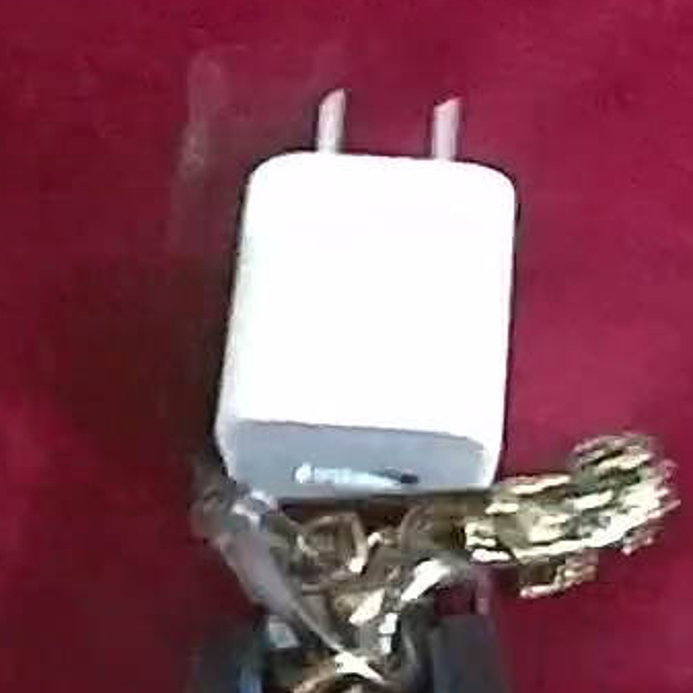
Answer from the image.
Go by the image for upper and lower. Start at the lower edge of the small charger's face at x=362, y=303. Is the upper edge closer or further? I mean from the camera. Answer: Further.
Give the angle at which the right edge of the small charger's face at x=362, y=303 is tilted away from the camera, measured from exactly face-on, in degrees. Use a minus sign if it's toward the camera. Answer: -1
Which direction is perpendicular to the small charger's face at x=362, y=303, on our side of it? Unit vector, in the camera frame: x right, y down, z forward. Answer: (-0.02, -0.36, -0.93)
